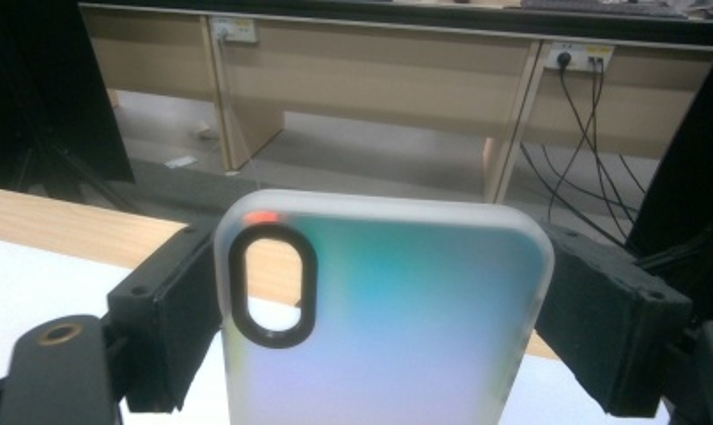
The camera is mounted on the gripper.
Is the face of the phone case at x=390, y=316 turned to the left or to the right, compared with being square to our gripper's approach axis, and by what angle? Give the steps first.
Normal (right, down, forward): x=0.03, y=0.36, z=-0.93
Fingers: x=-0.05, y=-0.31, z=0.95
Result: Left by 1°.
